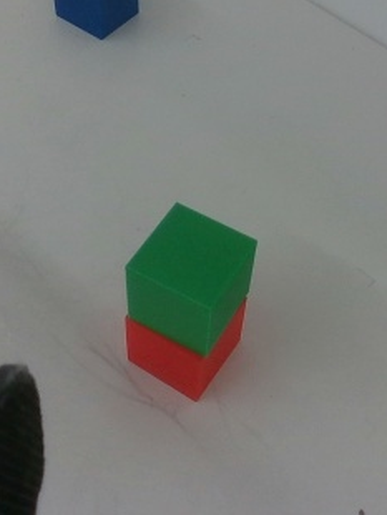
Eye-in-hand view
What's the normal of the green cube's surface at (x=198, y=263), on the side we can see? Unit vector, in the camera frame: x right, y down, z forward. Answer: [0.07, -0.56, -0.83]
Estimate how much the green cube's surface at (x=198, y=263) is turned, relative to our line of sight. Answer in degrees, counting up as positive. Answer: 33
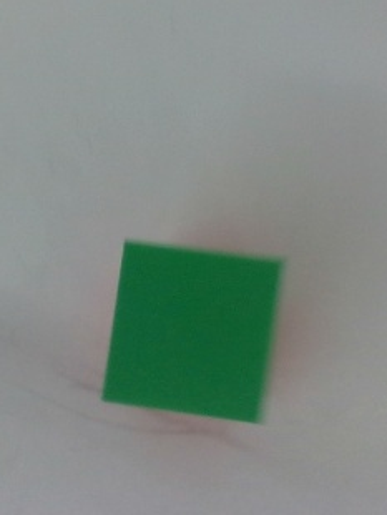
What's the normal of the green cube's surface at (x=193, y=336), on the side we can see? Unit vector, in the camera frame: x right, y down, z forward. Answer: [-0.03, -0.07, -1.00]
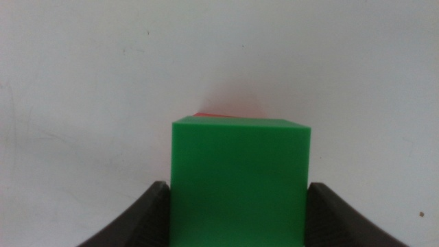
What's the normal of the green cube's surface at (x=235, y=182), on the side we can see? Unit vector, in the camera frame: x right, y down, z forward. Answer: [0.02, 0.03, -1.00]
